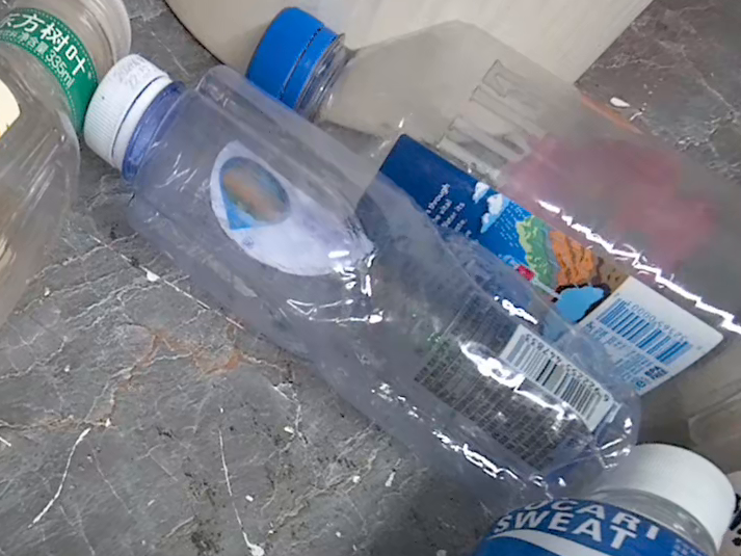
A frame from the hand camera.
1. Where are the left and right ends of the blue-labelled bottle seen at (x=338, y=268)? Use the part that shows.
(x=101, y=82) and (x=601, y=476)
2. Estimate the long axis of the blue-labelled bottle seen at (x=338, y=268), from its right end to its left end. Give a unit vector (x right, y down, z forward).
[-0.79, -0.61, 0.02]
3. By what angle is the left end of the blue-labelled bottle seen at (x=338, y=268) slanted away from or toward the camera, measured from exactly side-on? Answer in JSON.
{"direction": "away", "degrees": 4}
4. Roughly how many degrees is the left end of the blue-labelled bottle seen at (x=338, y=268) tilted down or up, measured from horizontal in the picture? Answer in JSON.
{"direction": "up", "degrees": 38}
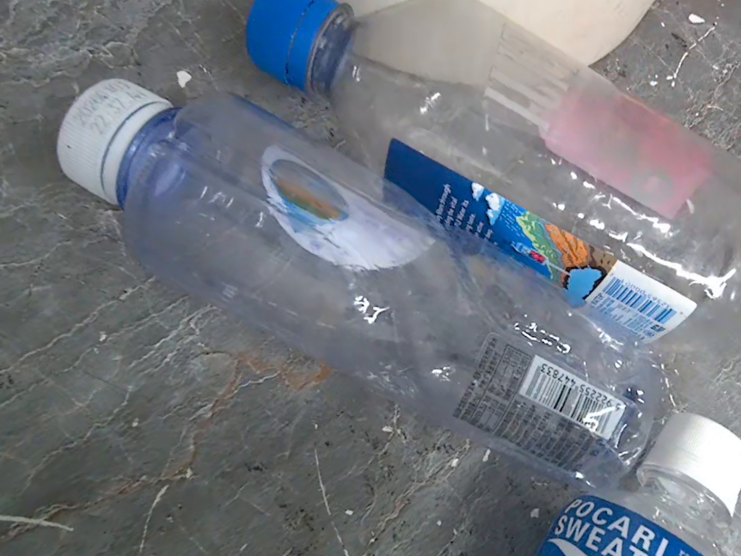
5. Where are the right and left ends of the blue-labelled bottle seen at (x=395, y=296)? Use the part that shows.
(x=640, y=454) and (x=80, y=92)
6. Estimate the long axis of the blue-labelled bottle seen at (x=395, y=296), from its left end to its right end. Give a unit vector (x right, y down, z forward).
[0.83, 0.52, -0.18]
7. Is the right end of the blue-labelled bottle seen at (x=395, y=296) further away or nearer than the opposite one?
Nearer
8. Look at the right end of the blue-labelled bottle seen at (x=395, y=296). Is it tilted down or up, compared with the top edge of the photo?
Down
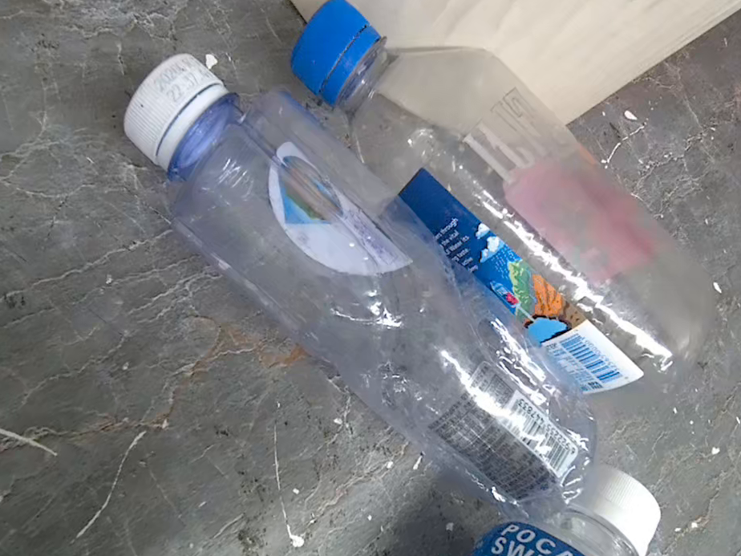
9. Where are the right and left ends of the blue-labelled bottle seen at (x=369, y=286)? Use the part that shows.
(x=578, y=490) and (x=150, y=72)
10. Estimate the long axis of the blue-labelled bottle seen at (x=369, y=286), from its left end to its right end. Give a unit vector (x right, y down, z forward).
[0.74, 0.67, 0.06]
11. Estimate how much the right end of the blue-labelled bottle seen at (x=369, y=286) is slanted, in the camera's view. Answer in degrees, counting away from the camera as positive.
5
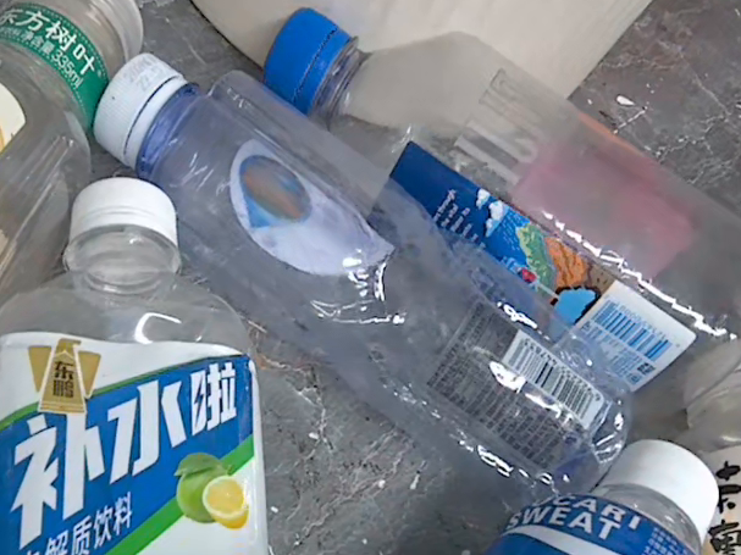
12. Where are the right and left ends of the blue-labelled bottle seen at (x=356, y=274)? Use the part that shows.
(x=598, y=476) and (x=116, y=75)
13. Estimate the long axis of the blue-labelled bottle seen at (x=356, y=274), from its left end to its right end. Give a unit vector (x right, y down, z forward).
[0.79, 0.62, -0.05]
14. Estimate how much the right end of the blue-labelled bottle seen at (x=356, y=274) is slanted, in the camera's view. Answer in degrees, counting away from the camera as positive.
-4
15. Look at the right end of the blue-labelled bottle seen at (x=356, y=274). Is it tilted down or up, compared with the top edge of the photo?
Down
